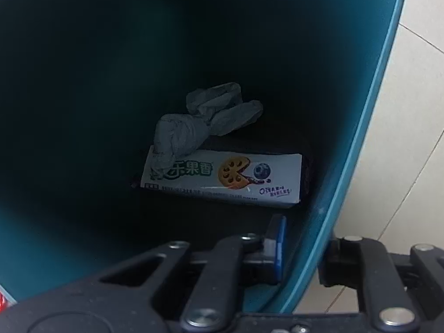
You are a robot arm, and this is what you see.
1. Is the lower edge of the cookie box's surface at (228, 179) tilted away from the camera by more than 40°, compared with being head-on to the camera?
nope
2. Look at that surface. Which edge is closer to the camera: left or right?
right
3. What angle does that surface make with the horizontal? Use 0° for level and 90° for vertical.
2°
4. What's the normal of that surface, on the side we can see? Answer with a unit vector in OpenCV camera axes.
(-0.22, -0.30, -0.93)
